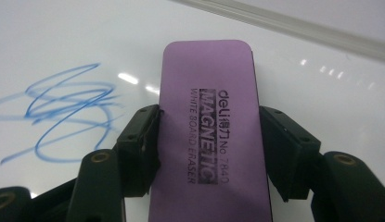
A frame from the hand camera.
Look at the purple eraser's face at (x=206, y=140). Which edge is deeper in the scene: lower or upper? upper
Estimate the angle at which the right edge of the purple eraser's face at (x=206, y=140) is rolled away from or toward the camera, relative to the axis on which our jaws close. 5 deg toward
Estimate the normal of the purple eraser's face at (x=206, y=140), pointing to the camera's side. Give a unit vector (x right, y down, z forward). x=-0.05, y=-0.33, z=-0.94
